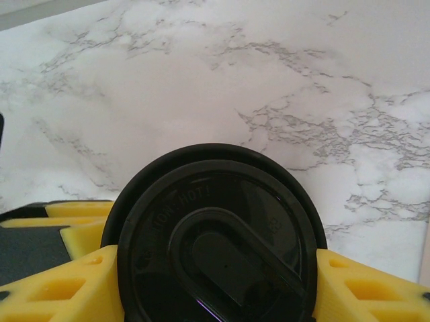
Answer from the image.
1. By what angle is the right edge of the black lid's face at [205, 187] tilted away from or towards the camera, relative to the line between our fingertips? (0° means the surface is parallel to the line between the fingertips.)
Away by 3°.
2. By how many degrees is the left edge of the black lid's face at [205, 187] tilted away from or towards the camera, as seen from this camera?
Towards by 1°.
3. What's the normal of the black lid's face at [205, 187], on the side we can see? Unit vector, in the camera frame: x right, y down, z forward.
(0.04, -0.22, -0.98)
